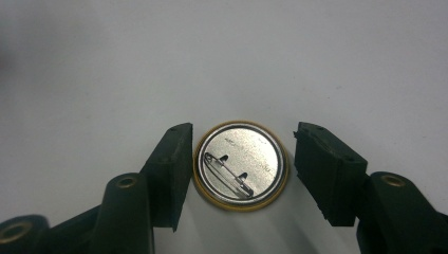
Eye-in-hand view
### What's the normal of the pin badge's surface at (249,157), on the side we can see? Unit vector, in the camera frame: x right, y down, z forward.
(-0.01, -0.48, -0.88)

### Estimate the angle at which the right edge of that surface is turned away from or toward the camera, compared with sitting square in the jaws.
1° toward

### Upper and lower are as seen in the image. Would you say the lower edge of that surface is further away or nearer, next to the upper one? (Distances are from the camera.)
Nearer

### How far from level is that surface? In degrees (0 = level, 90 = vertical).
3°

